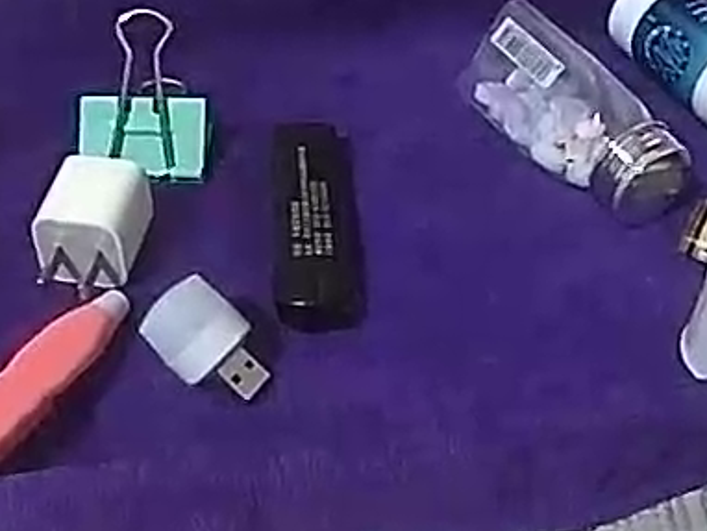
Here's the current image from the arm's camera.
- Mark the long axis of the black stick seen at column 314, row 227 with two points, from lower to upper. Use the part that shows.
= column 320, row 331 and column 310, row 122
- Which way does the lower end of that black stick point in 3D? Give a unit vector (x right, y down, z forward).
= [0.06, 0.74, -0.67]
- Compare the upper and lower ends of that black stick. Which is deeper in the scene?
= Upper
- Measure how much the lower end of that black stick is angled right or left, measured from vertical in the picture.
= Right by 3 deg
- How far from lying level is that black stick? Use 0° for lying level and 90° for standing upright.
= 6 deg
